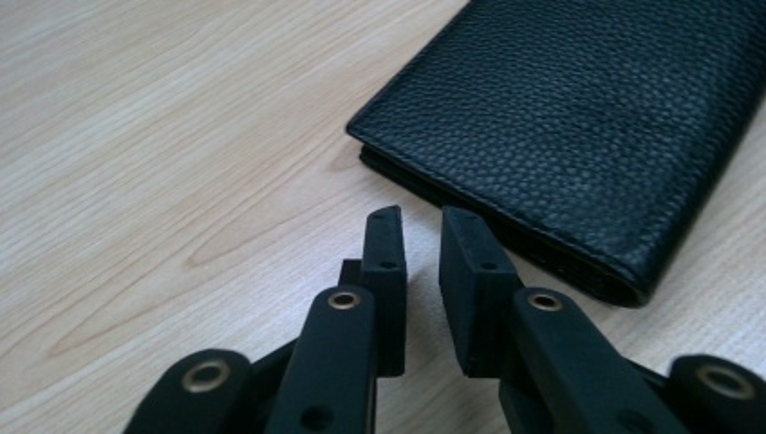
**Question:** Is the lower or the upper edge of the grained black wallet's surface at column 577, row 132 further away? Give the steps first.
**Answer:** Normal (right, down, forward): [-0.20, -0.48, -0.86]
Result: the upper edge

